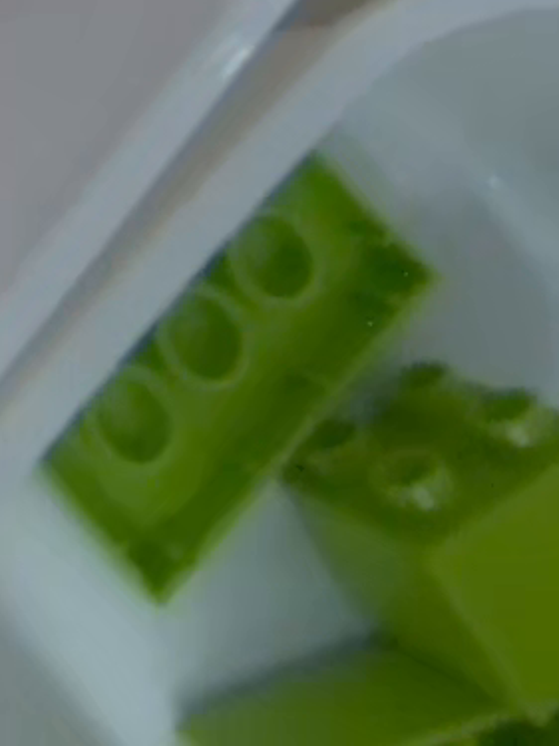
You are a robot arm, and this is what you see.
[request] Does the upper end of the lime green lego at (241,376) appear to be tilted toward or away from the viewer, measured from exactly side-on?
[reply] away
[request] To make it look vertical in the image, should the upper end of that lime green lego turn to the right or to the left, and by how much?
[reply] turn it 39° left
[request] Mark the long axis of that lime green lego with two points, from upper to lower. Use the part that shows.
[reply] (379,205) and (104,546)
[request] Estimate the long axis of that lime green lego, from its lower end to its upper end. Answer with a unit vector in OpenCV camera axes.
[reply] (0.63, -0.76, 0.18)
